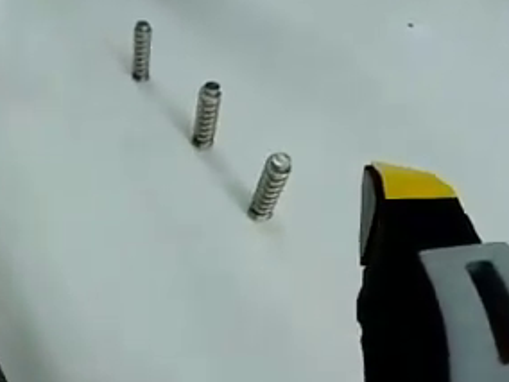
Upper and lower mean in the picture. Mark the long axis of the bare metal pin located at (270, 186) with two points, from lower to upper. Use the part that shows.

(256, 220) and (282, 152)

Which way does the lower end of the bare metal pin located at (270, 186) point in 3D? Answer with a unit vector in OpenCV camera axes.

(-0.20, 0.60, 0.77)

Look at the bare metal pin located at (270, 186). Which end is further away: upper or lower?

the lower end

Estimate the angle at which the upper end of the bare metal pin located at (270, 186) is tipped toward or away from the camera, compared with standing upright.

1 degree away from the camera

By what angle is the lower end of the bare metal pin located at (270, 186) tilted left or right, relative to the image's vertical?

22 degrees left

